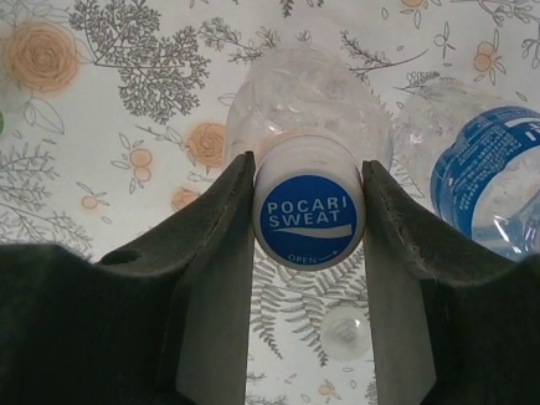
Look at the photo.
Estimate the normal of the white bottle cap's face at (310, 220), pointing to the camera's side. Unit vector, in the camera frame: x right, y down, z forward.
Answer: (-0.03, 0.30, -0.95)
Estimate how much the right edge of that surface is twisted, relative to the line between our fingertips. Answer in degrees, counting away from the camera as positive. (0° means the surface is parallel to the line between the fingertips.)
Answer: 4
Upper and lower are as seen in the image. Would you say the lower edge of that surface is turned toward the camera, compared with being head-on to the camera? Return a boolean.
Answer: False
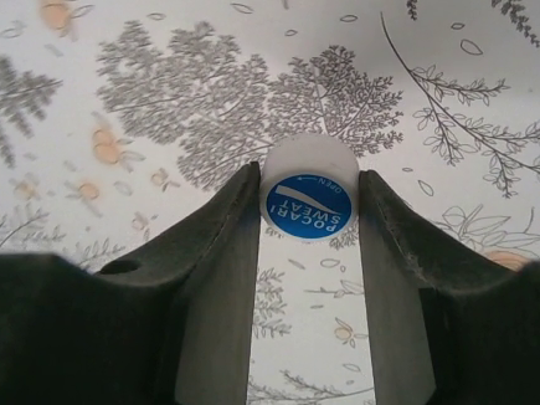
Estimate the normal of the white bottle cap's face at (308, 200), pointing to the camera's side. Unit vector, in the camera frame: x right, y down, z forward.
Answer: (-0.09, 0.65, -0.75)
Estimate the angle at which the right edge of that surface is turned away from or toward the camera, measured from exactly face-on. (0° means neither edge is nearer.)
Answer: Toward by 2°
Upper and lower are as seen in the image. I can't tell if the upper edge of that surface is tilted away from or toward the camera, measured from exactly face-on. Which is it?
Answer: Toward
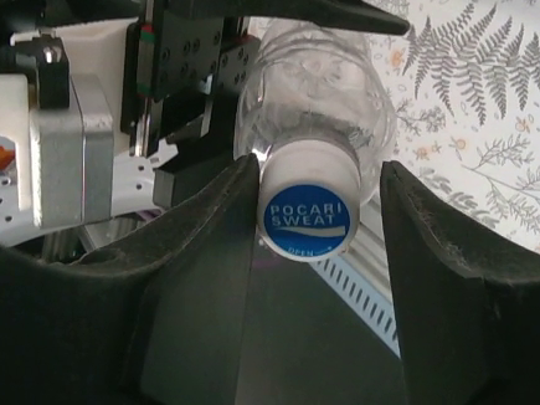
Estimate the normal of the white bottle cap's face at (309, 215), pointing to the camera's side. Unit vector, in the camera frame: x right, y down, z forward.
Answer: (-0.13, 0.43, -0.89)
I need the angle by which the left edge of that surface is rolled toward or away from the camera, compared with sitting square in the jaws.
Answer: Away by 1°
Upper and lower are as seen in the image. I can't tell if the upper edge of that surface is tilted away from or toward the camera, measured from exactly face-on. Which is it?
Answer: Toward
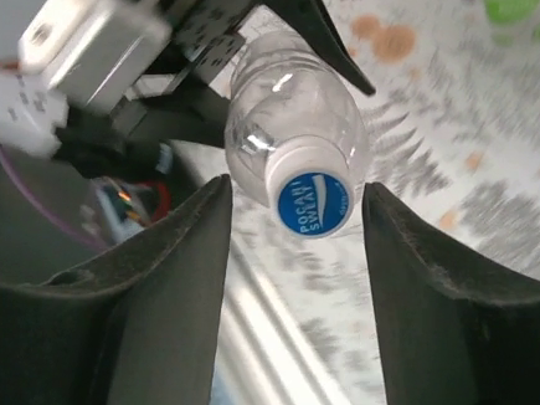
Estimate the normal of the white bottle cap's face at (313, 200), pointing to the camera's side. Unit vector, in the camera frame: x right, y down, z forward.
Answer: (0.04, 0.43, -0.90)
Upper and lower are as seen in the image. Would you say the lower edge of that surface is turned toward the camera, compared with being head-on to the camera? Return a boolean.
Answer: False
